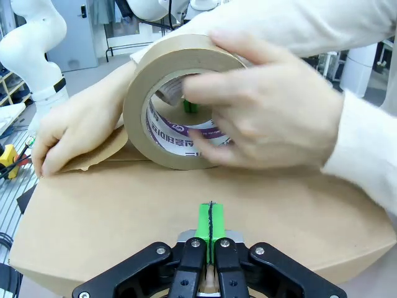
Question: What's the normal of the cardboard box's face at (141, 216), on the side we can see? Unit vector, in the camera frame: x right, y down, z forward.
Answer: x=-0.02, y=-0.77, z=-0.64

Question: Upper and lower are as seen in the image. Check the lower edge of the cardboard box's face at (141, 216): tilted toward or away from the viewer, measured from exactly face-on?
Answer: toward

